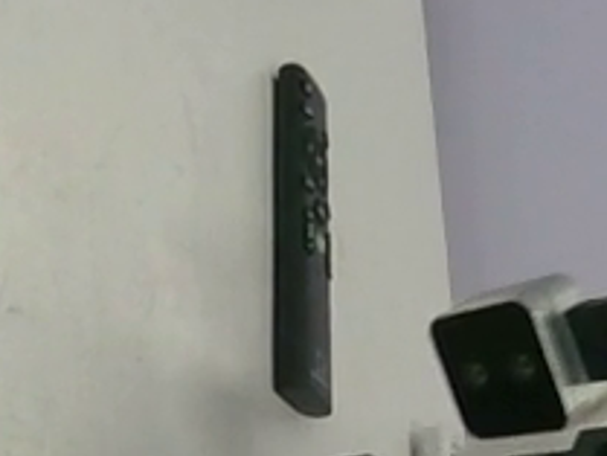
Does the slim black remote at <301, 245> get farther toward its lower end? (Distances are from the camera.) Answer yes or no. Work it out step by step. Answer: Ends: lower <302, 417>; upper <300, 64>
Axis, upper to lower (right, down, forward): x=0.02, y=0.88, z=-0.47
Result: No.
